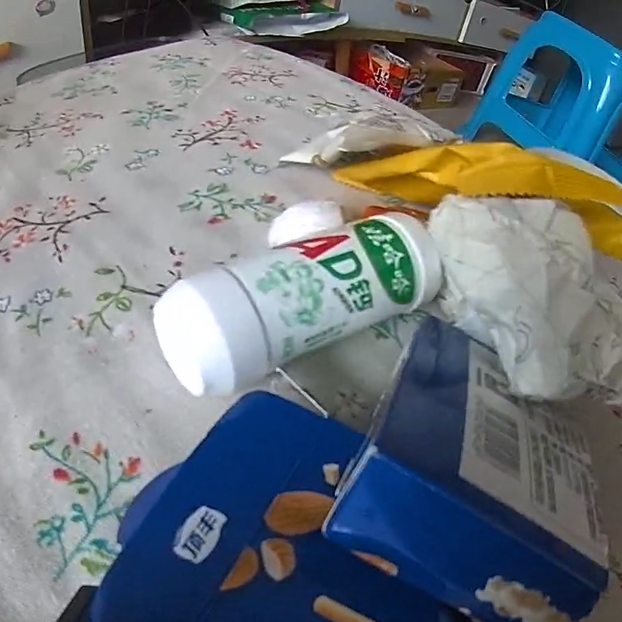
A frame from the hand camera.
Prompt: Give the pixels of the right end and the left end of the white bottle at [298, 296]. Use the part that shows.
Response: [435, 244] and [165, 359]

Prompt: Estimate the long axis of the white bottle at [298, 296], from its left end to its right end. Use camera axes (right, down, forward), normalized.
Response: (0.80, -0.37, 0.48)

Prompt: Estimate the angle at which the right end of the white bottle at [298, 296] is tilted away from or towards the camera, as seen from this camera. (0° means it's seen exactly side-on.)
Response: Away by 31°

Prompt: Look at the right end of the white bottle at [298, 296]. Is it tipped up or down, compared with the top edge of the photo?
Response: Up

